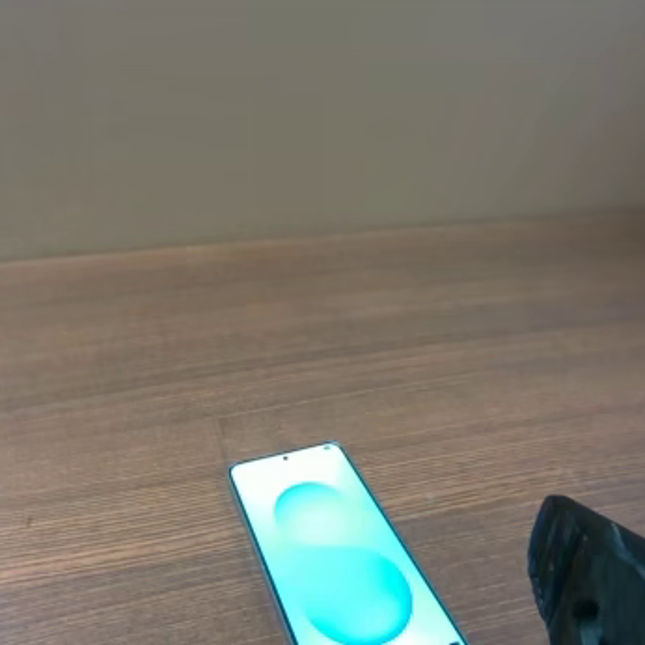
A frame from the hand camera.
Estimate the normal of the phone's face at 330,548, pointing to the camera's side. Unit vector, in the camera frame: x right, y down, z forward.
[0.04, -0.85, -0.52]

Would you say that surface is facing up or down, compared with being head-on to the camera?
up

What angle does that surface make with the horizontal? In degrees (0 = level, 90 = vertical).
2°

